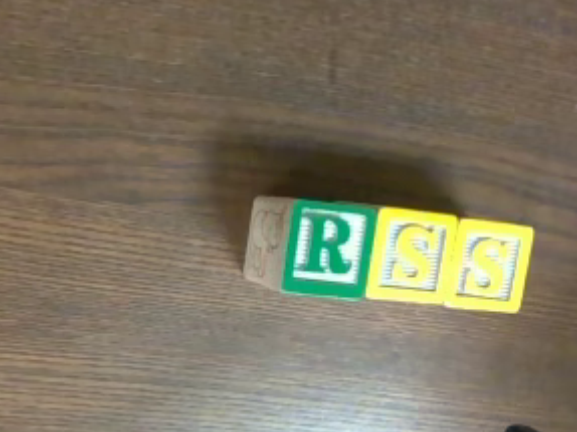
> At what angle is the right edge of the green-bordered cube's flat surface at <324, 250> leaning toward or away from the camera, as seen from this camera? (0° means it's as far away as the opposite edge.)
away from the camera by 28°
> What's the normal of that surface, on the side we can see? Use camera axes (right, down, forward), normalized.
(0.42, 0.07, -0.90)
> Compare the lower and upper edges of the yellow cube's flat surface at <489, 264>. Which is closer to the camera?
the upper edge
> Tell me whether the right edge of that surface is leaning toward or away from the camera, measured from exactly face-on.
away from the camera
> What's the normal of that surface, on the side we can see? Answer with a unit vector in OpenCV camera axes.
(0.44, 0.09, -0.89)
